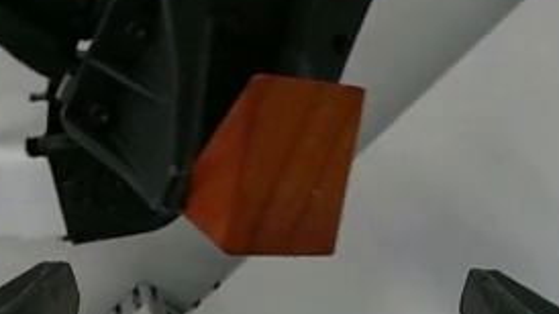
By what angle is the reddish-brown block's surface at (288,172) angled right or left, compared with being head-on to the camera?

Right by 18°.

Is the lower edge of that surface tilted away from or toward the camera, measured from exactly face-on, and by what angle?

Away by 14°.

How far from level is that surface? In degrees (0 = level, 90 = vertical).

81°.

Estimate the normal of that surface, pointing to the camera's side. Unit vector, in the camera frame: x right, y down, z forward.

x=0.30, y=0.22, z=-0.93

